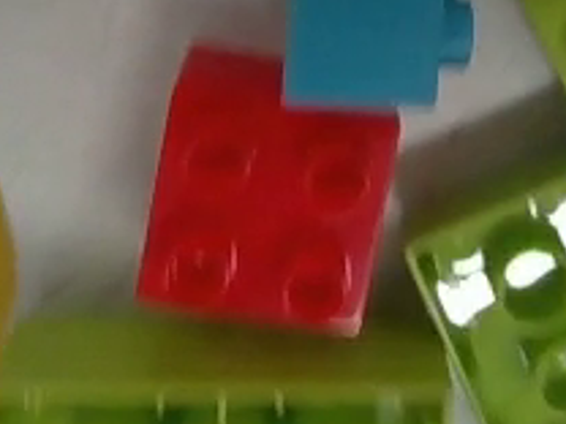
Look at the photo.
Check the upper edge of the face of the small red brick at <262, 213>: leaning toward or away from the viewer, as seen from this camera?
Toward the viewer.

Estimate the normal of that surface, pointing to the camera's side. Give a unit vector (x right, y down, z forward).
[0.02, 0.41, -0.91]

